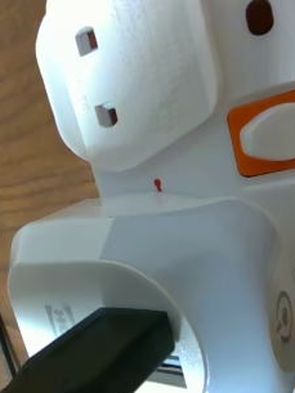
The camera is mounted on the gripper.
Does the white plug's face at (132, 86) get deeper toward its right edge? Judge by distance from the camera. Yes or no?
No.
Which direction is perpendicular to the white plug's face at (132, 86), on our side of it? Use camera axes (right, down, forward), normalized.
(-0.51, 0.28, -0.81)
